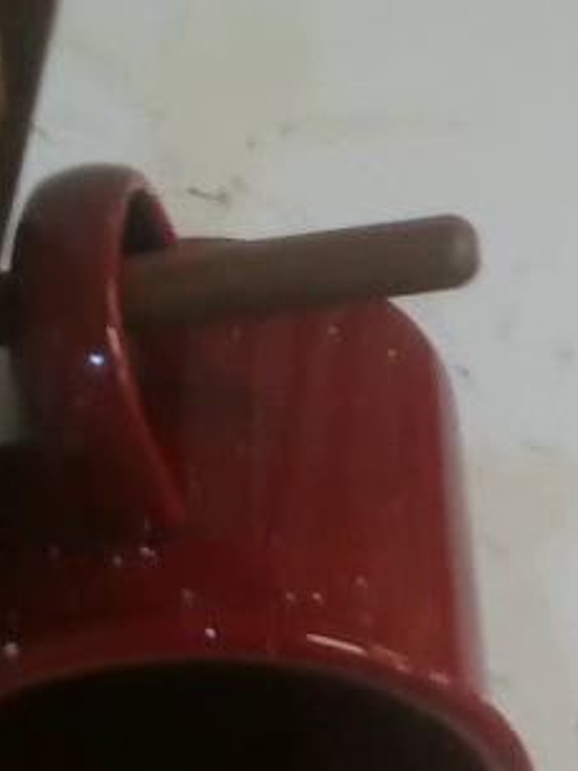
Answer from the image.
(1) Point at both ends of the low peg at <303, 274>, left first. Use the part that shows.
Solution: <123, 299> and <480, 248>
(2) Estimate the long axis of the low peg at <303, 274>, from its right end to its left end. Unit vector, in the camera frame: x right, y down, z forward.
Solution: [-0.95, 0.13, 0.28]
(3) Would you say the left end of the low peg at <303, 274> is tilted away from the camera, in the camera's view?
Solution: yep
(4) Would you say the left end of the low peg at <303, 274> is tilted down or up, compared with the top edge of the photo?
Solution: down
